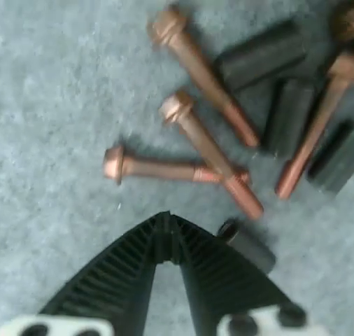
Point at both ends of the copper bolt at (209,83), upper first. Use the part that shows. (157,15) and (257,145)
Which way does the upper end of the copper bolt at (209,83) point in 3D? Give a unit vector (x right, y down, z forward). [-0.64, -0.67, -0.38]
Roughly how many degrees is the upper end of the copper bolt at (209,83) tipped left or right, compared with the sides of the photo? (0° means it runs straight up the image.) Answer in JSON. {"direction": "left", "degrees": 37}
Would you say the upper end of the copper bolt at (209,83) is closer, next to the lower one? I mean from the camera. yes
